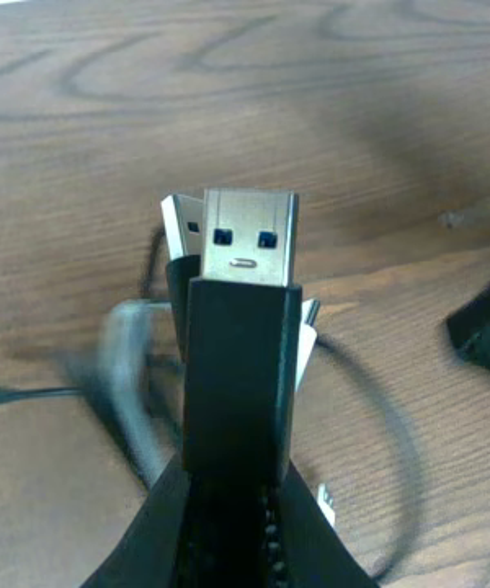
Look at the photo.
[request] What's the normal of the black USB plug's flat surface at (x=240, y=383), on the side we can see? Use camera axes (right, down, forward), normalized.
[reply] x=-0.10, y=-0.01, z=-0.99
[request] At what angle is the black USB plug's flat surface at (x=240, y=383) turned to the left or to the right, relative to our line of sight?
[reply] 6° left
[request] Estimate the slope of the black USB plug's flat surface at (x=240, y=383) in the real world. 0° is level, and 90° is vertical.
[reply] 27°
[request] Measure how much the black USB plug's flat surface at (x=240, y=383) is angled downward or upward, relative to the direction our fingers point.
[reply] 27° up
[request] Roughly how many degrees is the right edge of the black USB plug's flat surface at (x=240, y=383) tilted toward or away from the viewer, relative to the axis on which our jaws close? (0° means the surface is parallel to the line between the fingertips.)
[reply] 7° toward
